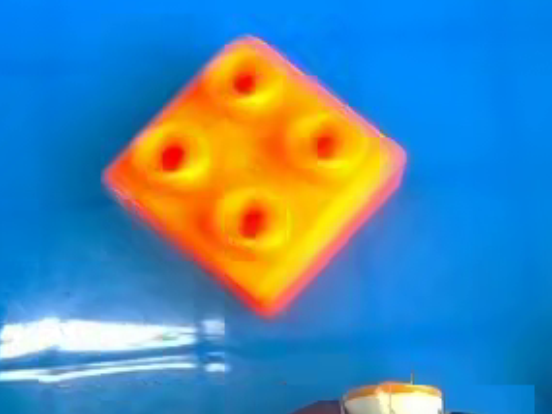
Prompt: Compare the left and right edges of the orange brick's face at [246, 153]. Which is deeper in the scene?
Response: The left edge

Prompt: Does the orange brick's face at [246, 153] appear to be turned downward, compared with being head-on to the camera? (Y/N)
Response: N

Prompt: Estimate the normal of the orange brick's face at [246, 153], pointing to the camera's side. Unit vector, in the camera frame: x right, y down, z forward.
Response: [-0.13, -0.48, -0.87]

